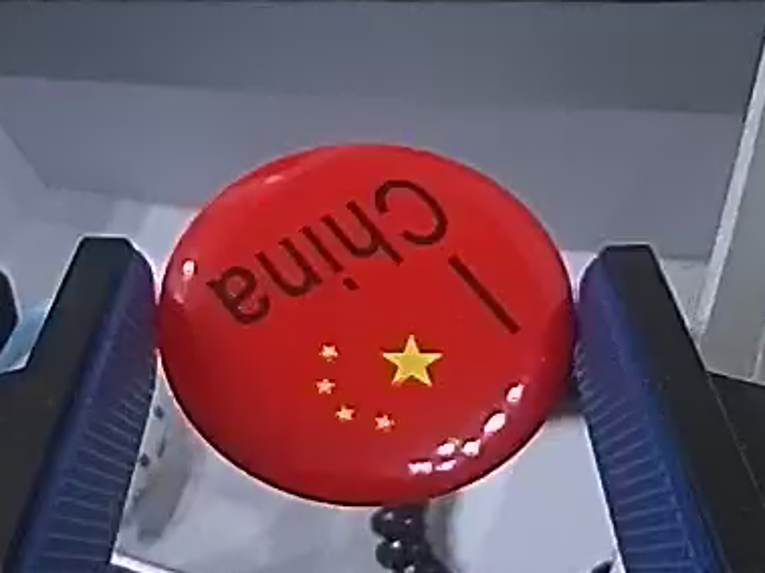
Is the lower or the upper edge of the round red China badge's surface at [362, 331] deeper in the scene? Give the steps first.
Normal (right, down, forward): [0.04, -0.43, -0.90]
Result: Upper
